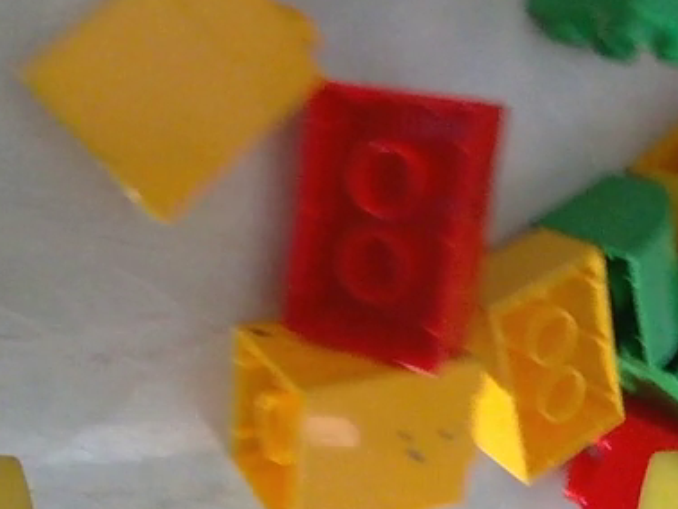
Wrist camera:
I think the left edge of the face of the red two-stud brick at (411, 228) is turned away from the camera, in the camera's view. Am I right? yes
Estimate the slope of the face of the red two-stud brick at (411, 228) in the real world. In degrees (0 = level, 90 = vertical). 59 degrees
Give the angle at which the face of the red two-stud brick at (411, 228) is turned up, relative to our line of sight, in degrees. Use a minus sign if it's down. -6
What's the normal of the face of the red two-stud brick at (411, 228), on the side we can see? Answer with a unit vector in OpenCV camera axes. x=-0.50, y=0.12, z=-0.86
